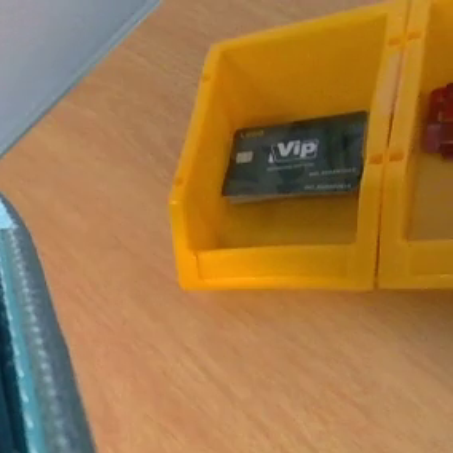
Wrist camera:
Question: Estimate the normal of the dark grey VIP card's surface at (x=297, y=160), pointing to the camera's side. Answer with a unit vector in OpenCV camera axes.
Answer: x=-0.23, y=-0.52, z=-0.82

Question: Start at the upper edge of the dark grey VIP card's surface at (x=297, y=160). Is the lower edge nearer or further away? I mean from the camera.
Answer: nearer

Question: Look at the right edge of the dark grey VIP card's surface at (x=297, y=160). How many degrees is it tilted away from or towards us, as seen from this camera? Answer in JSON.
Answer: {"direction": "towards", "degrees": 12}

